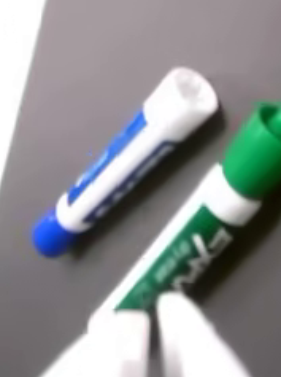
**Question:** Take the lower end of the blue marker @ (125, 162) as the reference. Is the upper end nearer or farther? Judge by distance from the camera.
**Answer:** Nearer.

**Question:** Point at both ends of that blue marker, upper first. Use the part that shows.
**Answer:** (205, 79) and (39, 250)

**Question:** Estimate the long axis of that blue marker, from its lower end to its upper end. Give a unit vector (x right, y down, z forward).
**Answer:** (0.52, -0.47, -0.72)

